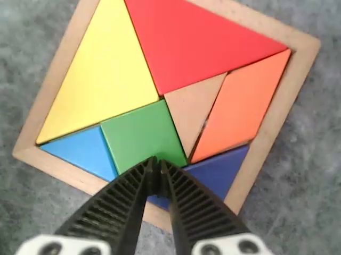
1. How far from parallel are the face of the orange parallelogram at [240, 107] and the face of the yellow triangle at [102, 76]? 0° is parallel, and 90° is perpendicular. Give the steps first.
Normal (right, down, forward): (-0.05, 0.04, -1.00)
Other normal: (-0.06, 0.04, -1.00)
Result: 1°
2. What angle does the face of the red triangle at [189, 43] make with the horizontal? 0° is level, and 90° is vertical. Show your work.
Normal (right, down, forward): (-0.06, 0.03, -1.00)
Up: (-0.05, 0.04, -1.00)
Result: 1°
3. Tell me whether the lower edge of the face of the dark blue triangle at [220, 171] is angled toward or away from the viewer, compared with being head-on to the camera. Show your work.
Normal (right, down, forward): (-0.06, 0.07, -1.00)
Result: Away
